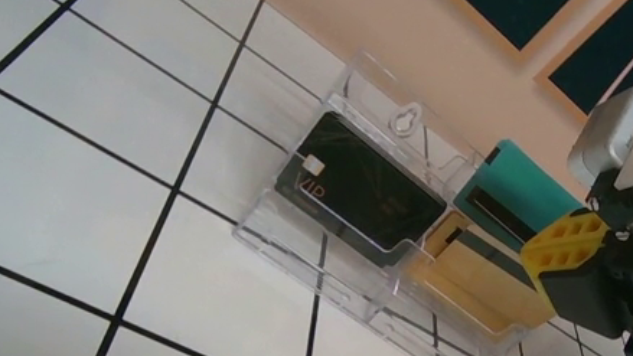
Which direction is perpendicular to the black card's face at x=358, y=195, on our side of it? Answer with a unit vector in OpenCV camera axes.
(-0.03, 0.21, -0.98)
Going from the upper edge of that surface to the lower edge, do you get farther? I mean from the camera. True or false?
True
